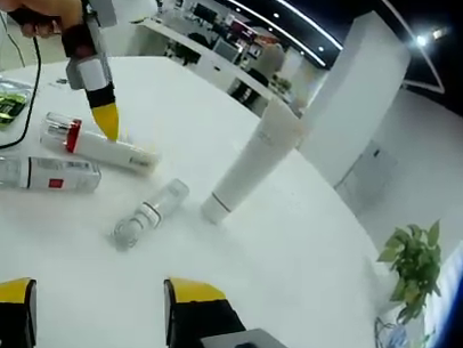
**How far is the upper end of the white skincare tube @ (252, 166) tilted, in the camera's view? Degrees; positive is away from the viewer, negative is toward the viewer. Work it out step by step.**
Ends: upper (292, 111); lower (207, 218)
Axis, lower to upper (right, down, forward): [0.60, -0.70, -0.38]
Result: -20

